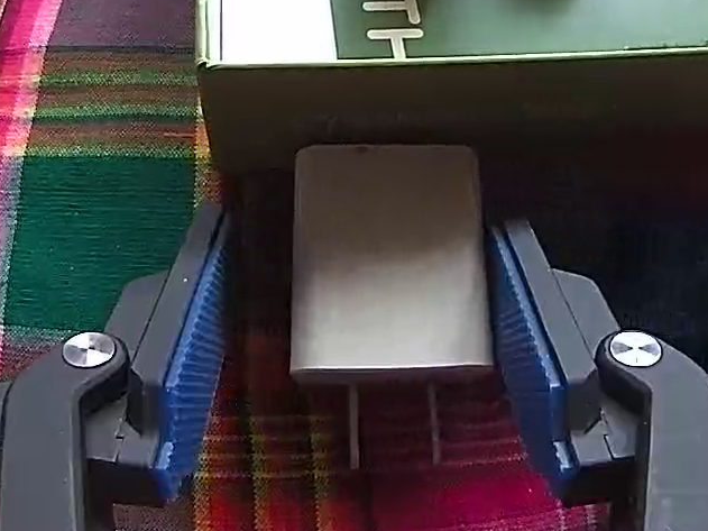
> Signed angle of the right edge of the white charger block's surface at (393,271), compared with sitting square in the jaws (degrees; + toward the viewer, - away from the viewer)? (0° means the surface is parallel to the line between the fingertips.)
-3
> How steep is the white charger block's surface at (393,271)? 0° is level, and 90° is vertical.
2°.
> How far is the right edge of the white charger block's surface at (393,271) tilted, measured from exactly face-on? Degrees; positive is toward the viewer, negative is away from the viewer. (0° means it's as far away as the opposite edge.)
-7
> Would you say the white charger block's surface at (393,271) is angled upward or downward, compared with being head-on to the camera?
Up.
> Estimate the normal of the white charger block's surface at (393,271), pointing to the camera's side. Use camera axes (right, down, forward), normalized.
(0.06, -0.34, -0.94)
